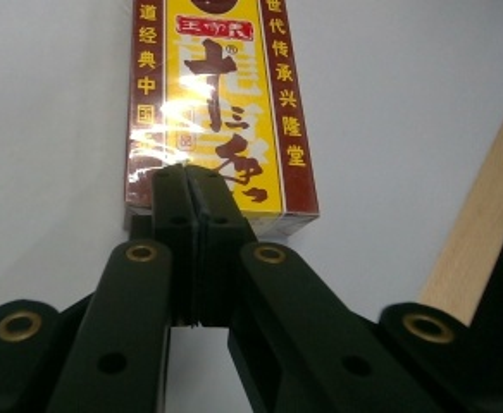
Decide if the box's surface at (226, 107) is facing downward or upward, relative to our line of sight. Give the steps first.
Normal (right, down, forward): [0.31, -0.34, -0.89]
Result: Upward
